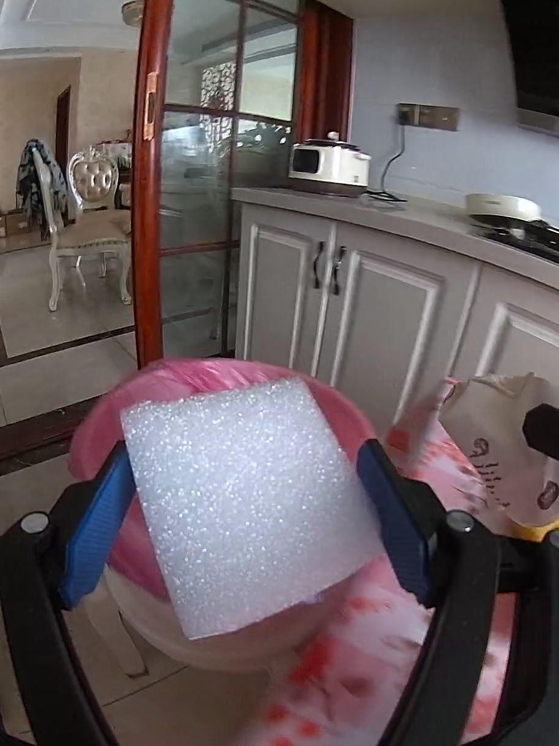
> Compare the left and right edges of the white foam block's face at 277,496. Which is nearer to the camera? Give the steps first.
Normal (right, down, forward): [0.28, -0.63, -0.72]
Result: Left
